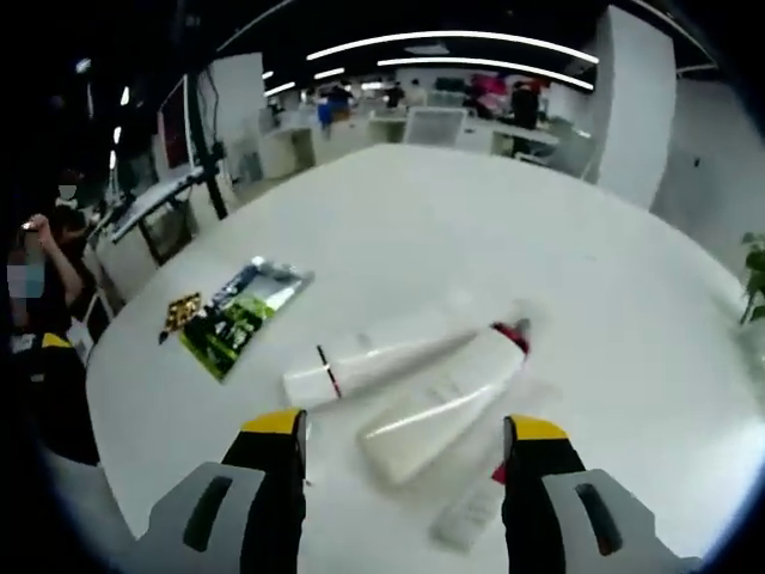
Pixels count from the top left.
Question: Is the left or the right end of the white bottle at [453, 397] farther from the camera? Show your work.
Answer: Ends: right [526, 320]; left [371, 464]
Axis, left to right (right, down, forward): x=0.79, y=-0.46, z=0.40
Result: Right.

